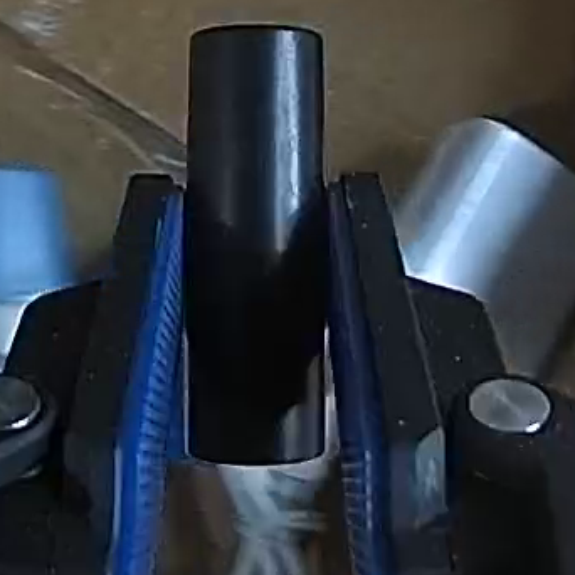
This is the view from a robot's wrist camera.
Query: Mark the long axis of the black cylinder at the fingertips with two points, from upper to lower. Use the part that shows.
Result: column 250, row 25 and column 265, row 464
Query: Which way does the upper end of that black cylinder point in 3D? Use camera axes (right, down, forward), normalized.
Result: (-0.04, -1.00, -0.07)
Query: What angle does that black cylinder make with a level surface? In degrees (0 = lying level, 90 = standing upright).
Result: 12°
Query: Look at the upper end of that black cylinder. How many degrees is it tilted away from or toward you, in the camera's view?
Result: toward by 2°
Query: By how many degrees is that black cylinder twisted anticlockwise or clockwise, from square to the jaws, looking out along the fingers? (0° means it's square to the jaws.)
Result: anticlockwise by 2°
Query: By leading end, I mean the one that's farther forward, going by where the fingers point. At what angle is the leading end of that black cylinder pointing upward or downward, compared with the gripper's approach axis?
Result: up by 60°
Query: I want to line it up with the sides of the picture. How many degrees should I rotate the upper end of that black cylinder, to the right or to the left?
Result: turn it right by 2°
